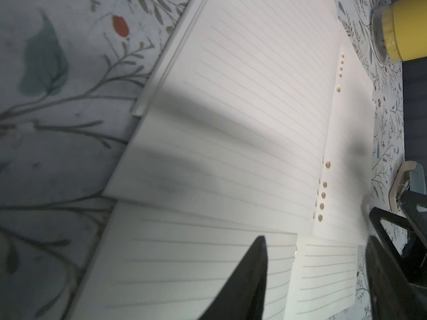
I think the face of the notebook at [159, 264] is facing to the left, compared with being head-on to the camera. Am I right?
No.
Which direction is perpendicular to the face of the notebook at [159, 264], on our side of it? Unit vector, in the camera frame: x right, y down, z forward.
x=0.52, y=0.03, z=-0.86
